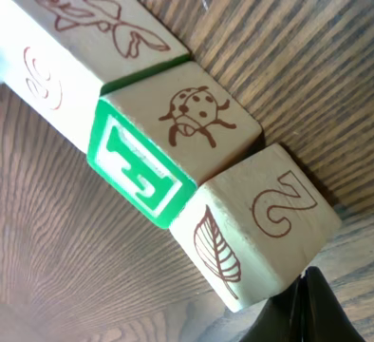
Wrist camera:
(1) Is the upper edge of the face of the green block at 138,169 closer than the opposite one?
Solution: Yes.
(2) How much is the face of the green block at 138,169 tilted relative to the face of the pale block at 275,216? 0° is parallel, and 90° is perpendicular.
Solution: 80°.
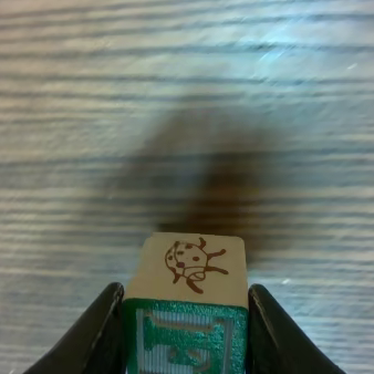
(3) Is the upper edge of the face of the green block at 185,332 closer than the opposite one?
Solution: Yes.
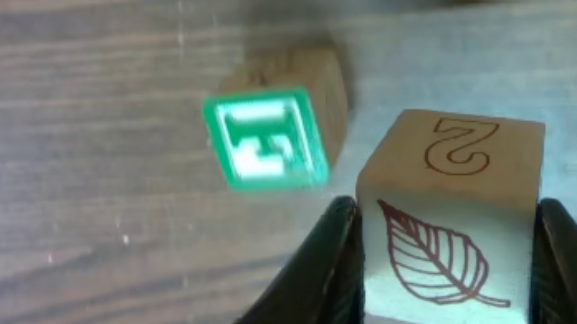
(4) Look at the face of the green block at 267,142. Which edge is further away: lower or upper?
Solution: The lower edge.
